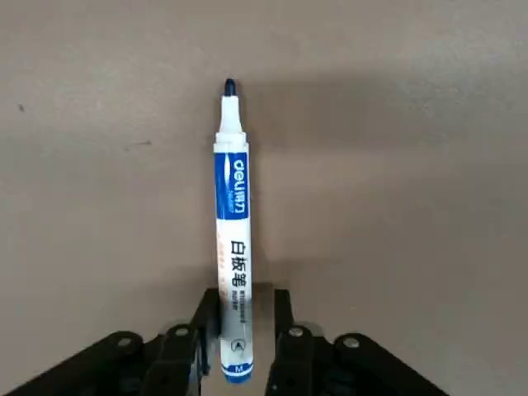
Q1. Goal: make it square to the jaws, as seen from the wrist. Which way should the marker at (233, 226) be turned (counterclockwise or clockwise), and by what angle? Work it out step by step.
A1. Ends: lower (238, 383); upper (229, 78)
Axis, upper to lower (right, down, forward): x=0.01, y=0.99, z=0.16
Fingers: x=0.02, y=-0.11, z=0.99
Result: 0 degrees.

